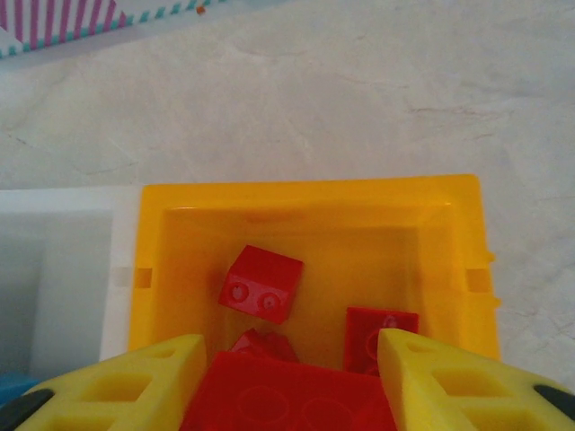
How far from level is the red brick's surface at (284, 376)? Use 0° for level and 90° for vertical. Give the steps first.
Normal (right, down, forward): x=0.04, y=-0.90, z=-0.43
Up: x=-0.14, y=-0.20, z=-0.97
Result: 54 deg.
